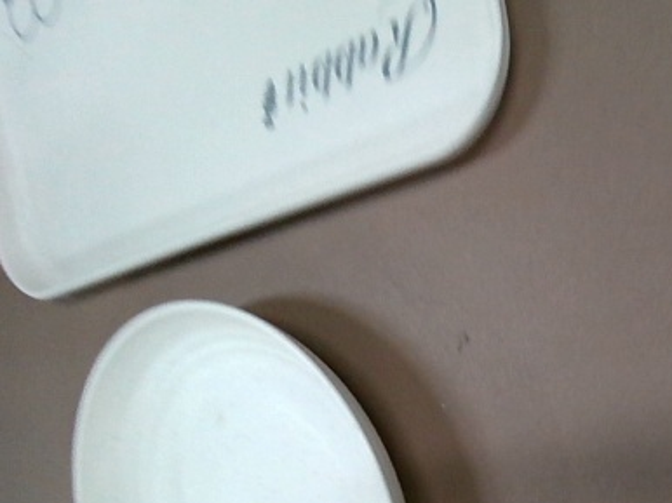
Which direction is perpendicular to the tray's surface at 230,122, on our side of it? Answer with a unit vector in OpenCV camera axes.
[-0.70, -0.06, -0.72]
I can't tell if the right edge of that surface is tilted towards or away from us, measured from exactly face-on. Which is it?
towards
